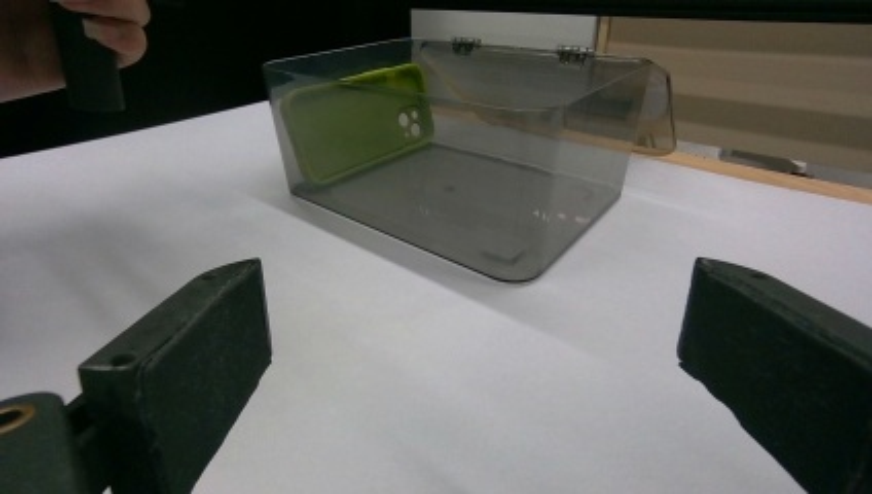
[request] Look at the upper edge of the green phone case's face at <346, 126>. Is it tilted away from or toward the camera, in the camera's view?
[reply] toward
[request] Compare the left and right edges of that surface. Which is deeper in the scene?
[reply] left
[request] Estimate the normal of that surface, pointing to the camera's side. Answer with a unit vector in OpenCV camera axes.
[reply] [-0.63, 0.43, -0.65]
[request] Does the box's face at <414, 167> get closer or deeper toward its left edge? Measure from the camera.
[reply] deeper
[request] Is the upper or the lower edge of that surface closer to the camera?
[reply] upper
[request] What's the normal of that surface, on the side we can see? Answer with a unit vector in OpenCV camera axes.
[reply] [-0.62, 0.44, -0.65]
